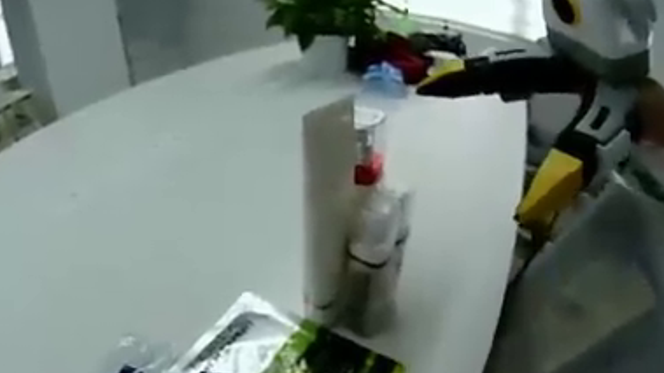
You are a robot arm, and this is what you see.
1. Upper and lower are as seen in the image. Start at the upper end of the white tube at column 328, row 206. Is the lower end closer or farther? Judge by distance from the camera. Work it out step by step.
Ends: lower column 319, row 318; upper column 332, row 95
Axis, upper to lower (right, down, forward): x=-0.06, y=0.91, z=0.42
Result: Farther.
